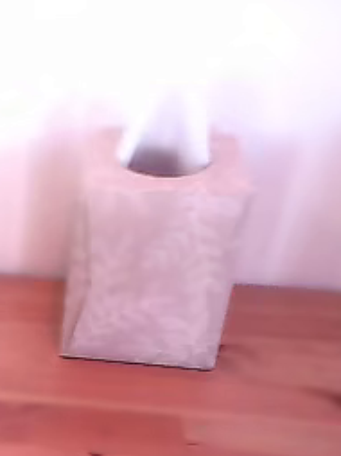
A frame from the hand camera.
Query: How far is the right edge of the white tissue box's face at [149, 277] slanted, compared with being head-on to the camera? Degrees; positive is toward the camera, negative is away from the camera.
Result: -2
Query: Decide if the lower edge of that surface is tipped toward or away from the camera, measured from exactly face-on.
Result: away
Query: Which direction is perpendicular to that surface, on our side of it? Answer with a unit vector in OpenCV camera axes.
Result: [0.05, 0.38, -0.92]
